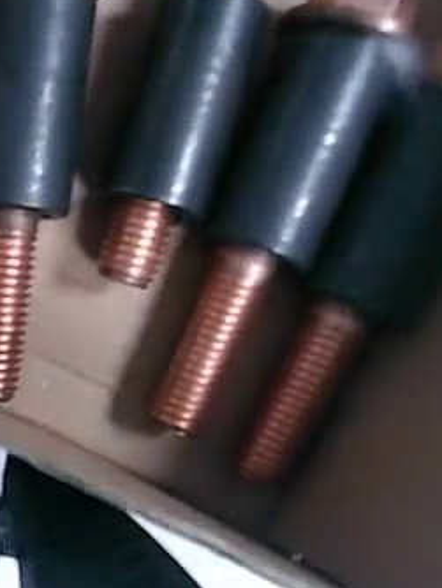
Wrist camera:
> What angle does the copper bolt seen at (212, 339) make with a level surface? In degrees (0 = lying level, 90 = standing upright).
10°
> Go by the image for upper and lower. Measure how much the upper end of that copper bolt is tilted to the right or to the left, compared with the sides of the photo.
26° right
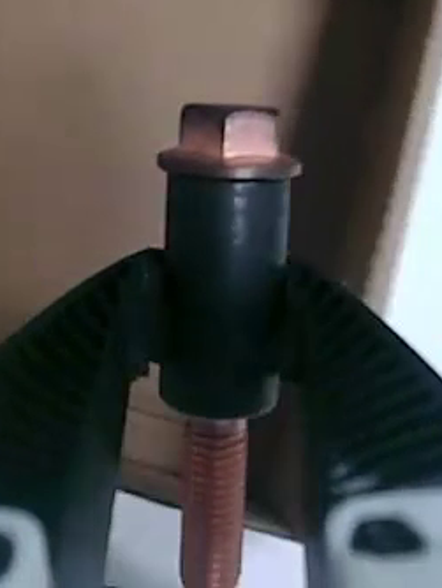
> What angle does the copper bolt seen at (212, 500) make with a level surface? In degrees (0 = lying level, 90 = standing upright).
32°
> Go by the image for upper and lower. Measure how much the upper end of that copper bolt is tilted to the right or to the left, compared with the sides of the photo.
1° left
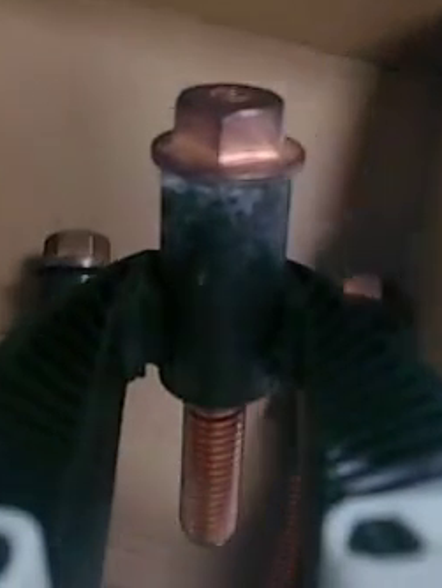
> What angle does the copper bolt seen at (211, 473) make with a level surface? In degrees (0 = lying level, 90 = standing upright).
50°
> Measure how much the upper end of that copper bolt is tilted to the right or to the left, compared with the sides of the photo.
3° right
